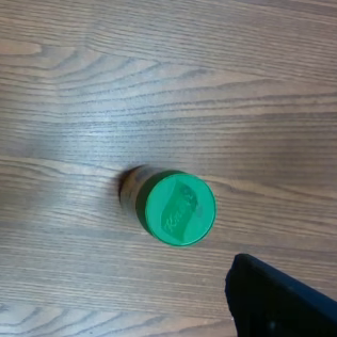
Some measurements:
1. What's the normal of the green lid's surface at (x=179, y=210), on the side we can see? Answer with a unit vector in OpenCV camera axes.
[0.39, 0.08, -0.92]
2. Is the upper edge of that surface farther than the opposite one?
No.
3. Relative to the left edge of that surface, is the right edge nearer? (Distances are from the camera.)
No.
